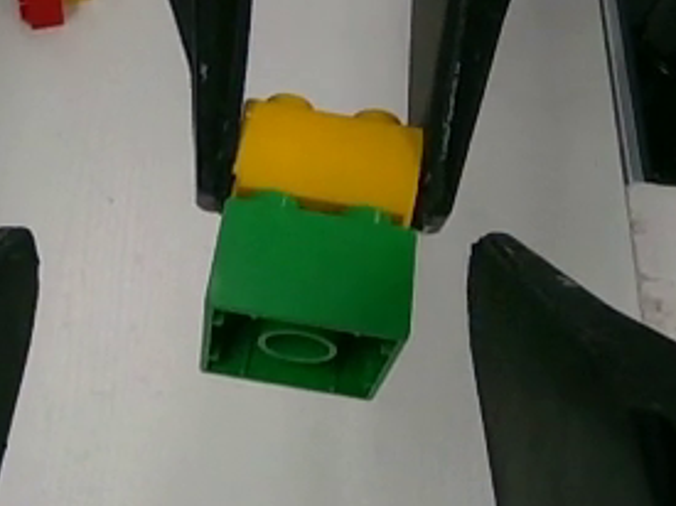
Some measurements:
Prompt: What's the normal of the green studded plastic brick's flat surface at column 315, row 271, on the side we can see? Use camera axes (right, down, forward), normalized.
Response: (0.15, -0.40, -0.90)

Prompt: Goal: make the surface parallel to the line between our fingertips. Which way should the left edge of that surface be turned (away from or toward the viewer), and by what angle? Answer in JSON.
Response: {"turn": "away", "degrees": 6}

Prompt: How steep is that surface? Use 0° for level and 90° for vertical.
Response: 2 deg.

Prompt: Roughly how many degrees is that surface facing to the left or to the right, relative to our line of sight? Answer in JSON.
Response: {"direction": "right", "degrees": 8}

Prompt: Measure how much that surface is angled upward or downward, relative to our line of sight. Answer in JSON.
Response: {"direction": "up", "degrees": 23}

